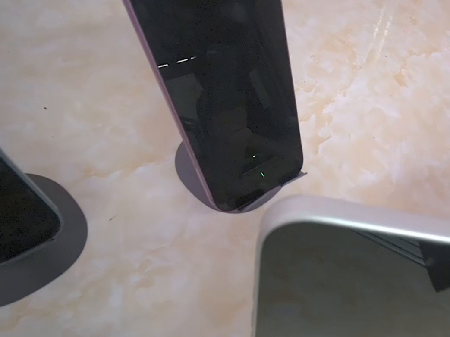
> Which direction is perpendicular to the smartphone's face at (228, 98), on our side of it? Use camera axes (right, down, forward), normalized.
[0.43, 0.34, -0.84]
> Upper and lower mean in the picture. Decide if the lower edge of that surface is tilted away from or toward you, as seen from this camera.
away
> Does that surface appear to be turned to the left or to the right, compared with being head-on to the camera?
right
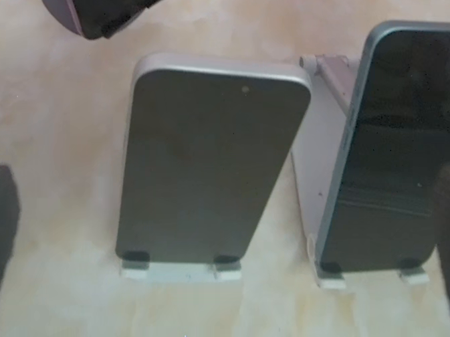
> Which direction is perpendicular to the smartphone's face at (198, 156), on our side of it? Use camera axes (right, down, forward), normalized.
[0.05, 0.87, -0.50]
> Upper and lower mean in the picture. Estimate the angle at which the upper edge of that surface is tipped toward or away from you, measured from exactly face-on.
59° toward
